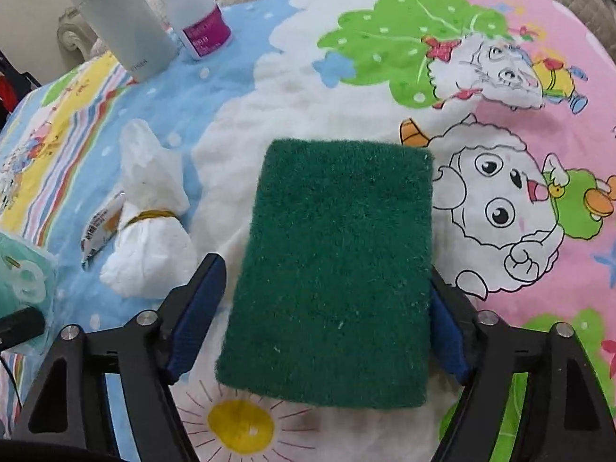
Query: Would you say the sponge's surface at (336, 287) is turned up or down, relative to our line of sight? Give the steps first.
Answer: Normal (right, down, forward): x=-0.15, y=-0.33, z=-0.93
Result: up
